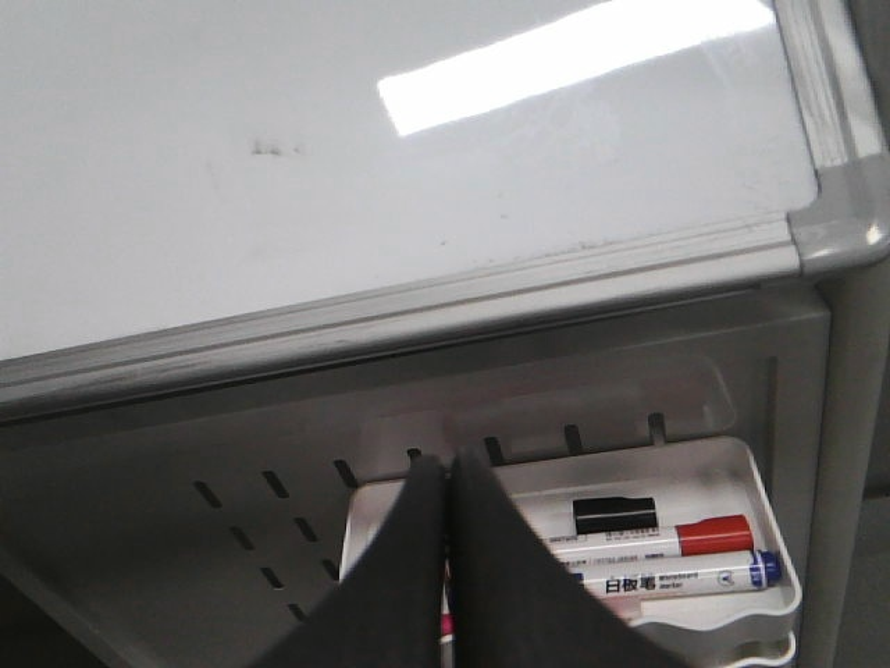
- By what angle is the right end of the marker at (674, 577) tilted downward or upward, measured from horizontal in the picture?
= 5 degrees upward.
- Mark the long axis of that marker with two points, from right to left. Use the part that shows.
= (780, 568) and (575, 586)
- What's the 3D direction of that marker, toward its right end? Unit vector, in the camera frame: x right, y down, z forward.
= (0.97, -0.16, -0.19)
